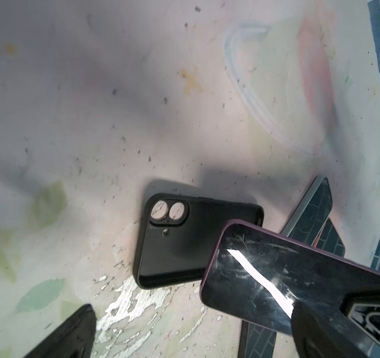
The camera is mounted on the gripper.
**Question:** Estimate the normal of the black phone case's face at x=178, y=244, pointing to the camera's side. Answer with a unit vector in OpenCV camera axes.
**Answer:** x=0.55, y=0.12, z=-0.82

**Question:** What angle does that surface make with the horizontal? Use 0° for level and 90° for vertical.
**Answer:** 1°.

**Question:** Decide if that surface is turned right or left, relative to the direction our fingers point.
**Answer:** Right.

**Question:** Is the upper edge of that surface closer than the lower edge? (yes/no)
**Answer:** Yes.

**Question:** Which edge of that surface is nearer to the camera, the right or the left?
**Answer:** The left edge.

